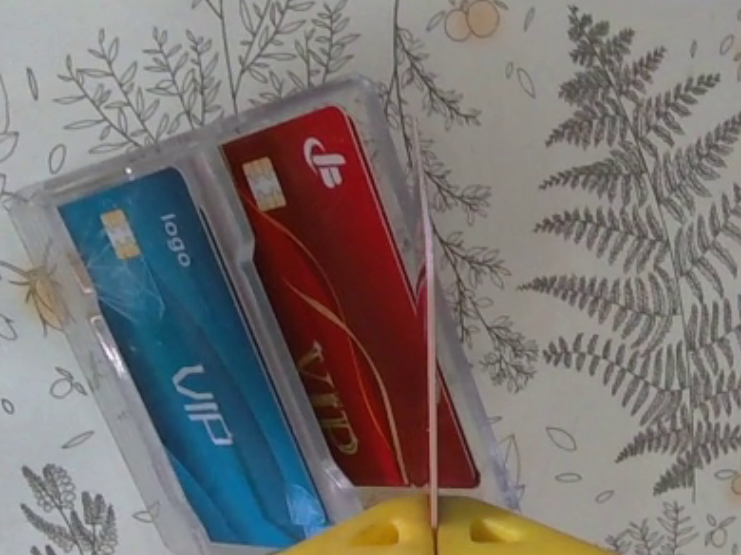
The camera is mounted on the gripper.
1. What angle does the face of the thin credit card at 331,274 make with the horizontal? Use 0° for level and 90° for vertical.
40°.
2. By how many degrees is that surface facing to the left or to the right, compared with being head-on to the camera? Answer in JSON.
{"direction": "left", "degrees": 32}
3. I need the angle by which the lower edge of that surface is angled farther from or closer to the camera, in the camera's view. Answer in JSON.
{"direction": "farther", "degrees": 5}
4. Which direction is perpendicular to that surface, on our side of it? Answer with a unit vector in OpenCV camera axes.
[-0.49, 0.08, -0.87]
